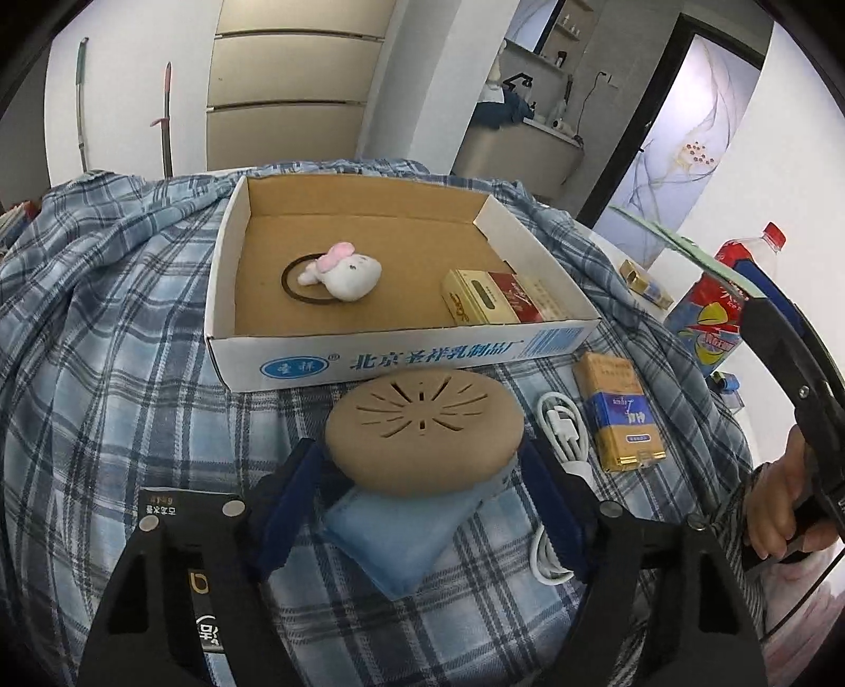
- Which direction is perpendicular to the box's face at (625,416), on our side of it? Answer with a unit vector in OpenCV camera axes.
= [0.21, -0.63, -0.75]
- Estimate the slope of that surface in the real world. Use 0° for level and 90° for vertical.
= 4 degrees
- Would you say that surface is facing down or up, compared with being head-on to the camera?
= up
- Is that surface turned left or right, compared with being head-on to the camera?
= right
